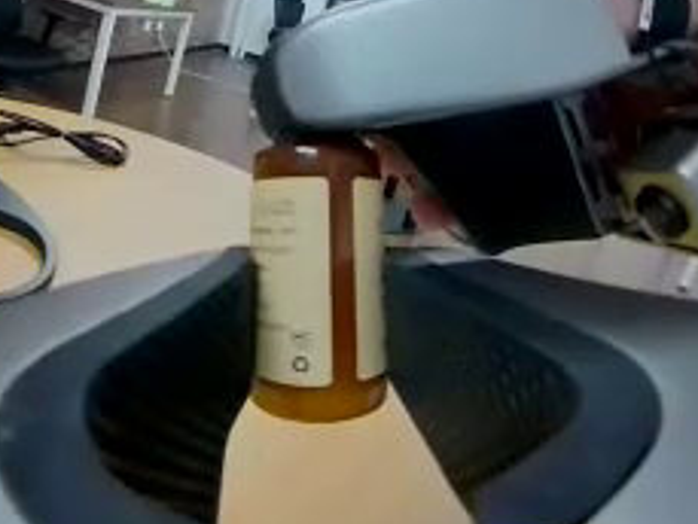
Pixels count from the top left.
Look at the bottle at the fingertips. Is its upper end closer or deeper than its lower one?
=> closer
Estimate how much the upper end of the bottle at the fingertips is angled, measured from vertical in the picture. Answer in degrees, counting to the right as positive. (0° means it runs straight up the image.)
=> -2
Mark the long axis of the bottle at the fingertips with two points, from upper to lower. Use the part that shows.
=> 311,138 and 321,422
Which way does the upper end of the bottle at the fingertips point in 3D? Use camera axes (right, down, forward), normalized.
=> (-0.04, -0.98, -0.22)
